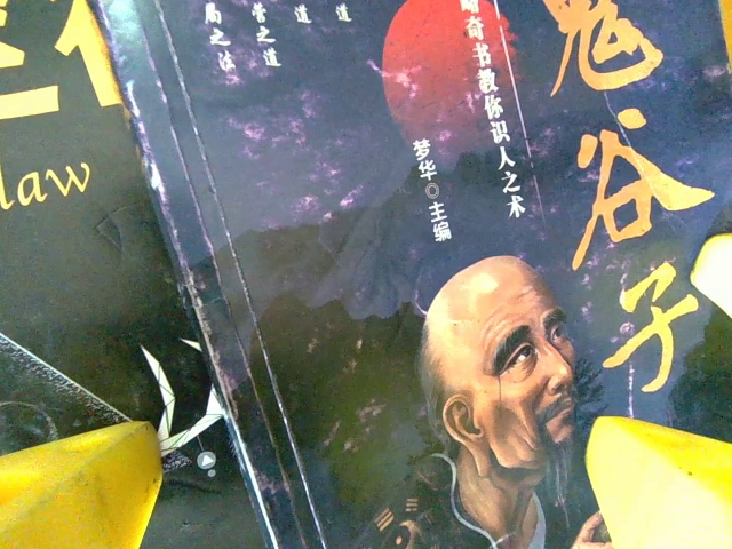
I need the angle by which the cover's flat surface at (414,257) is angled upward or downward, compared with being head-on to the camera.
6 degrees down
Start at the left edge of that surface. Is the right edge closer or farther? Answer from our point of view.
Farther
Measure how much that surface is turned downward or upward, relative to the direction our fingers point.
18 degrees up
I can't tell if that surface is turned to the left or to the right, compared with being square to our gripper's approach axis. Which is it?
Right
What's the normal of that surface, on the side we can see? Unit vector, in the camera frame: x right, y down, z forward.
(0.33, 0.12, -0.94)
